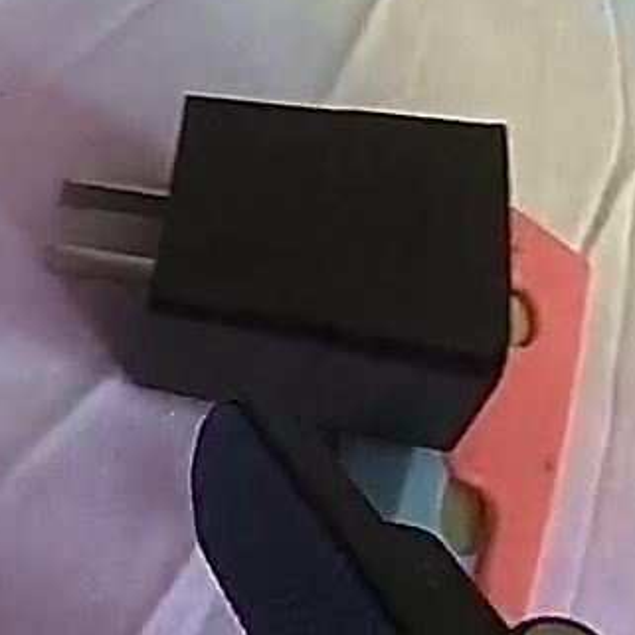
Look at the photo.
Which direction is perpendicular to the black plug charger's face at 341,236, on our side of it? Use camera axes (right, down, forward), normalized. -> [0.15, -0.47, -0.87]
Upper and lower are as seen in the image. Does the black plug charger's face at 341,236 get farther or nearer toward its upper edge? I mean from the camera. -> farther
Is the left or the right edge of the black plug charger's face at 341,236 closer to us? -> left
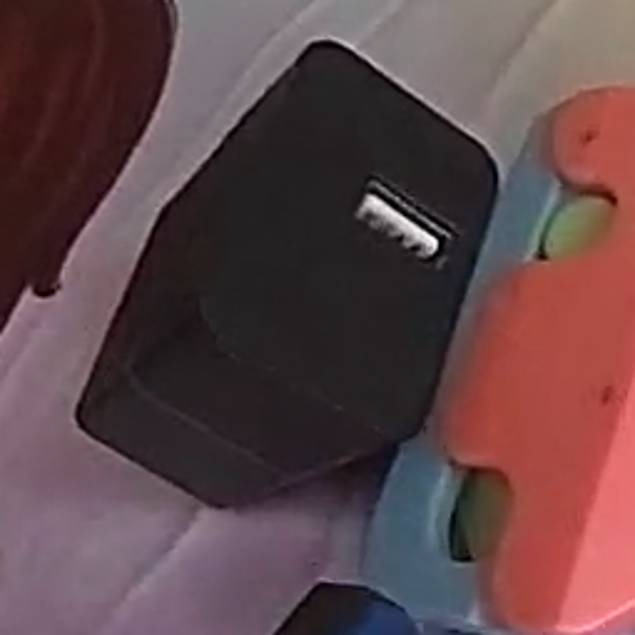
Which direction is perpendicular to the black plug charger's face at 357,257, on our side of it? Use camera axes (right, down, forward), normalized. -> [0.43, -0.29, -0.85]
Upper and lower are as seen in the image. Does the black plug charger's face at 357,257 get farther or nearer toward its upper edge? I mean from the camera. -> farther
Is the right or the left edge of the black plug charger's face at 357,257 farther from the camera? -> right
